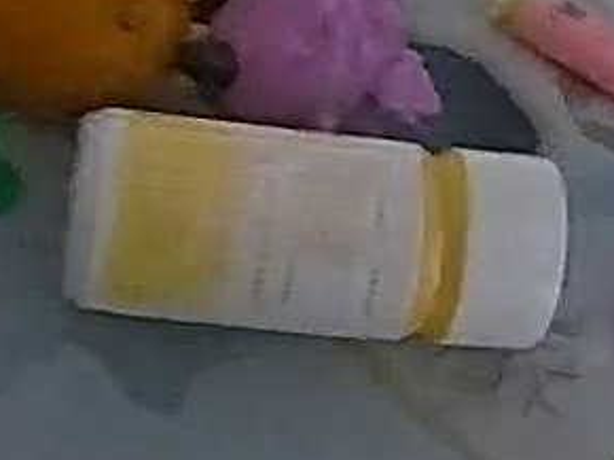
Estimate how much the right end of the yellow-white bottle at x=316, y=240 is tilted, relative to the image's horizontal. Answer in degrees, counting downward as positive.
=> 7
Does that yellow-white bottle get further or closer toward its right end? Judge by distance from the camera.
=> further
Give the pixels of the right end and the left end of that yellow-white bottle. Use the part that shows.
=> x=565, y=267 and x=69, y=206
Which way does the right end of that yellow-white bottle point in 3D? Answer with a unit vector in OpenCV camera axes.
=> [0.98, 0.12, 0.18]
